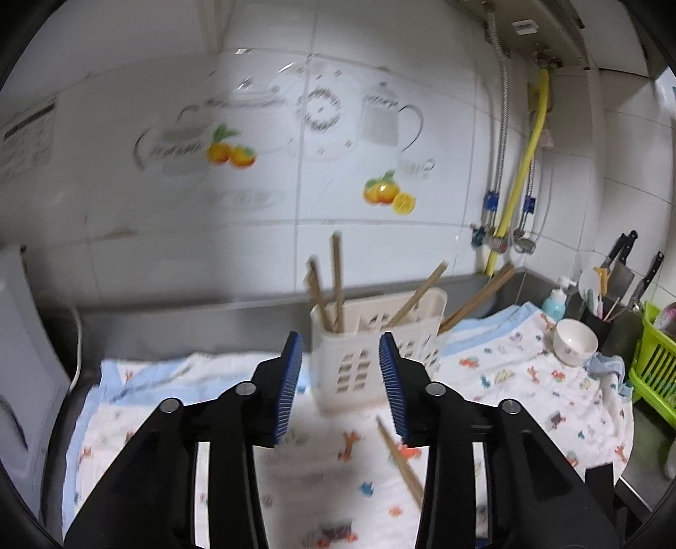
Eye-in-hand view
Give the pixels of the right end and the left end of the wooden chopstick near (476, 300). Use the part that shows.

(513, 266) and (437, 332)

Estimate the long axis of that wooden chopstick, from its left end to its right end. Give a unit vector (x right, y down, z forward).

x=0.64, y=-0.65, z=-0.41

